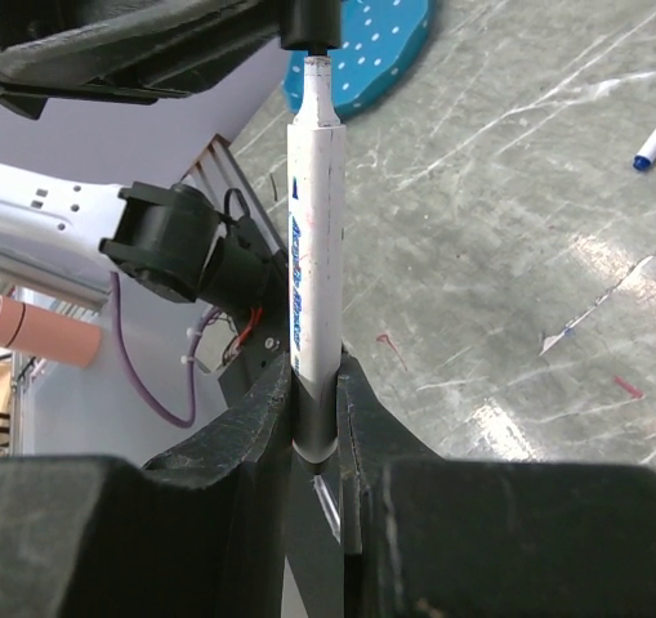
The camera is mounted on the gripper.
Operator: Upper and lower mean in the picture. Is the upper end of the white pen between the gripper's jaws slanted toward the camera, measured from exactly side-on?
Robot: yep
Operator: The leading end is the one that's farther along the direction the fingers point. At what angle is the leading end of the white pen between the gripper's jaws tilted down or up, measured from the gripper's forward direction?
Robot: 61 degrees up
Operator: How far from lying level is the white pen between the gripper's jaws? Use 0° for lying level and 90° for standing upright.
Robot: 35 degrees
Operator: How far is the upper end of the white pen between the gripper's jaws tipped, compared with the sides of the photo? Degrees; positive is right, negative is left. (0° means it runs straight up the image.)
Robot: 0
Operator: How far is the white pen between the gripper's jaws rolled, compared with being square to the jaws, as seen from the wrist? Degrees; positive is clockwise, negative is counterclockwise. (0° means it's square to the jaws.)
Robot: 1
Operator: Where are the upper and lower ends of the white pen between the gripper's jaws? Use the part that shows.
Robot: x=316, y=55 and x=317, y=466
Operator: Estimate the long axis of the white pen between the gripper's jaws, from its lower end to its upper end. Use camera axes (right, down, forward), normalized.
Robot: (0.01, -0.93, -0.37)
